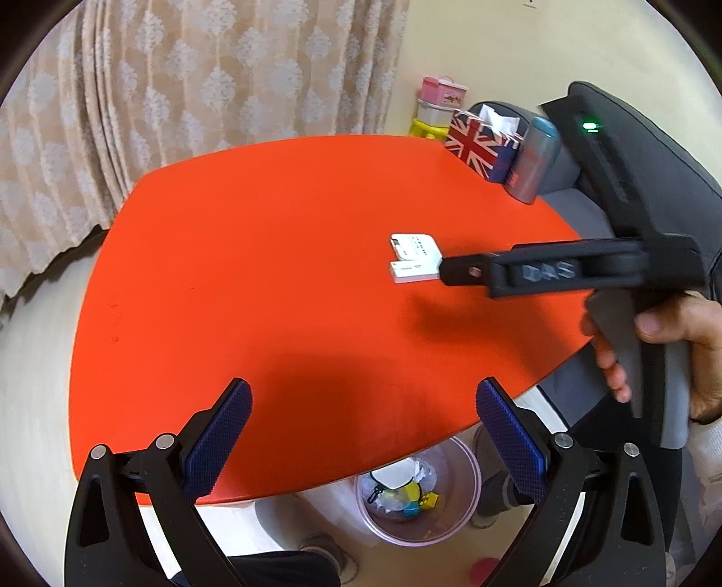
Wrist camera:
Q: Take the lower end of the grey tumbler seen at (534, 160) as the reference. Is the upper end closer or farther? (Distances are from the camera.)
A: Closer
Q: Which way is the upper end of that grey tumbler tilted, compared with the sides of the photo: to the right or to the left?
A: To the right
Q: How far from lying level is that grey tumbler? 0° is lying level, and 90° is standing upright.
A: 90 degrees
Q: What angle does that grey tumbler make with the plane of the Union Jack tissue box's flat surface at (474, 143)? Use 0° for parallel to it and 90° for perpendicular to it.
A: 1 degree
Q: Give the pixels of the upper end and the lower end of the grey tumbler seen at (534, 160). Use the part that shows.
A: (550, 121) and (516, 198)
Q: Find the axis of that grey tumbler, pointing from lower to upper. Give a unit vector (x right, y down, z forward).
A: x=0.12, y=-0.64, z=-0.76
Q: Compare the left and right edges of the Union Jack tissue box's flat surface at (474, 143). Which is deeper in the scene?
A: The left edge
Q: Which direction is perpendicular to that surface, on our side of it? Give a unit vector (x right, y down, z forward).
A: x=-0.95, y=0.18, z=-0.27
